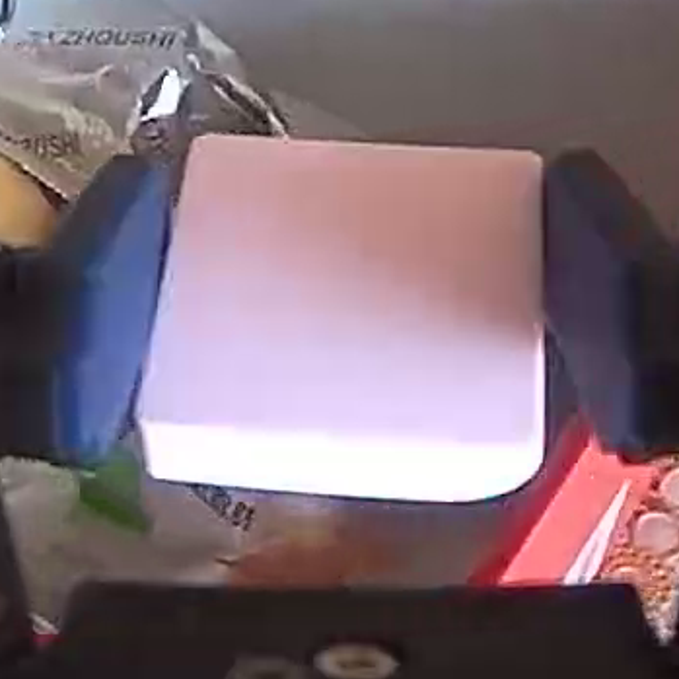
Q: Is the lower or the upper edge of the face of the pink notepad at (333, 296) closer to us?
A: The lower edge.
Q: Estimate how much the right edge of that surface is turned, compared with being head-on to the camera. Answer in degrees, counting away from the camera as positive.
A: 1
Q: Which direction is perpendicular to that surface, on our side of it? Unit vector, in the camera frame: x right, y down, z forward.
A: x=0.03, y=-0.44, z=-0.90
